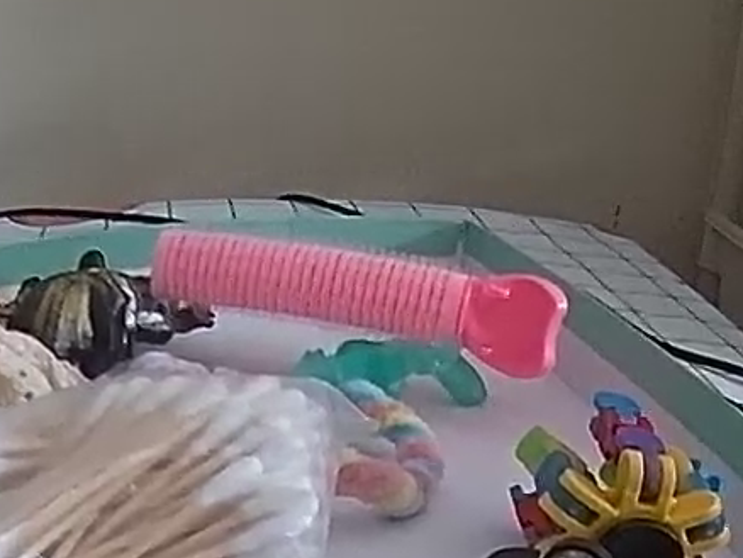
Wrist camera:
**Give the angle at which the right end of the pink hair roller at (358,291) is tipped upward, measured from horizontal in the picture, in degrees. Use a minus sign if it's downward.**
-11

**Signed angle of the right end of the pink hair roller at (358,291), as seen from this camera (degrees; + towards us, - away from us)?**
12

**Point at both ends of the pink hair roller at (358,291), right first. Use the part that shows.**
(560,339) and (153,261)

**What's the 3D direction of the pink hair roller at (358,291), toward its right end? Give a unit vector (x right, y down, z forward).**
(0.96, 0.19, -0.20)

